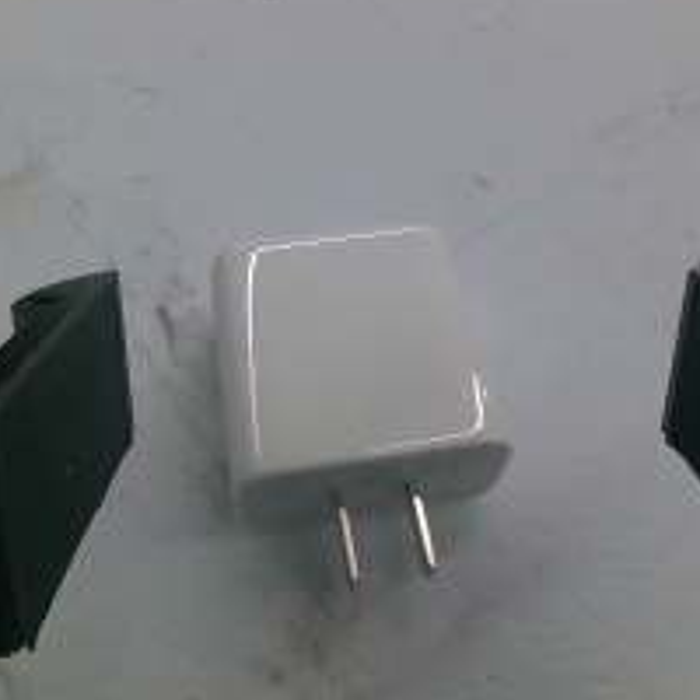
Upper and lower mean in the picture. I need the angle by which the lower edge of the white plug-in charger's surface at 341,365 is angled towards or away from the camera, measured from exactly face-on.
Towards by 30°.
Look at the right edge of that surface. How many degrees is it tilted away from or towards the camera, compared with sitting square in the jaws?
Away by 2°.
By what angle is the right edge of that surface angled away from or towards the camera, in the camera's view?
Away by 3°.
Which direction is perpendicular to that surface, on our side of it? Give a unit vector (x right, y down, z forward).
[0.05, -0.51, -0.86]
